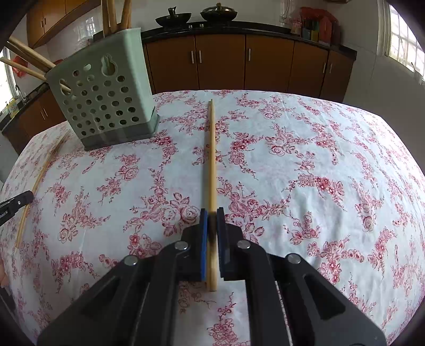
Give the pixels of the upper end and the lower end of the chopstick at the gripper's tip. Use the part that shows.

(212, 99) and (212, 291)

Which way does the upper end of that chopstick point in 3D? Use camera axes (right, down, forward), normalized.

(0.00, -0.77, 0.63)

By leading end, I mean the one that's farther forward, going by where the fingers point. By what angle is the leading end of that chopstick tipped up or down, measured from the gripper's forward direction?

36° up

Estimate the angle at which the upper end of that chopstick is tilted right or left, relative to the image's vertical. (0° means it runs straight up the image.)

0°

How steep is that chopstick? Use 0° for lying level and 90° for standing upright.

1°

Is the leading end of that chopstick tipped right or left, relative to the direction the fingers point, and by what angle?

0°

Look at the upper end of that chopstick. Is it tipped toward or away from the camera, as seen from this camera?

Away from the camera

